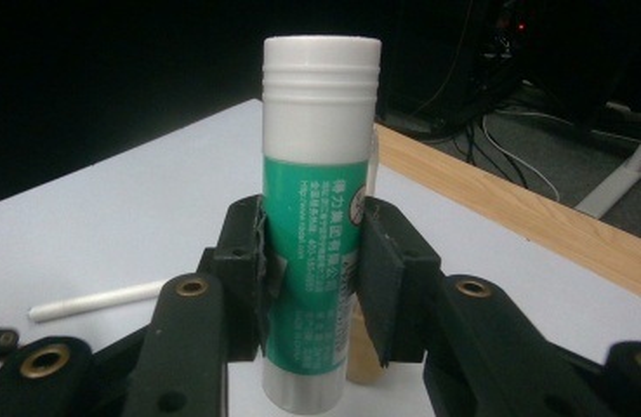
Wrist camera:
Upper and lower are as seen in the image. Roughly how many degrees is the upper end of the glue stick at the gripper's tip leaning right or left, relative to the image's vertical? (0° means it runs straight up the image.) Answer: Right by 2 deg
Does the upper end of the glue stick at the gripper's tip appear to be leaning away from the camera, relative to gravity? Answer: Yes
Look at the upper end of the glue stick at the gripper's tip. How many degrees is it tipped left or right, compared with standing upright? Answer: Right by 1 deg
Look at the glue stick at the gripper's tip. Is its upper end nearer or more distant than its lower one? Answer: Nearer
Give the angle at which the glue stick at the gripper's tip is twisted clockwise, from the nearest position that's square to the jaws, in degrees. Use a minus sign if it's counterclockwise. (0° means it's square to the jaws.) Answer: 0
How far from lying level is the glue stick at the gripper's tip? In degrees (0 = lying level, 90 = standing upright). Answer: 66 deg
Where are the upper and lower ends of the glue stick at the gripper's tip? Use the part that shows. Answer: (x=323, y=37) and (x=308, y=413)
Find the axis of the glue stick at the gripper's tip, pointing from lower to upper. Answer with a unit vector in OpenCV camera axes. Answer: x=0.04, y=-0.95, z=-0.30
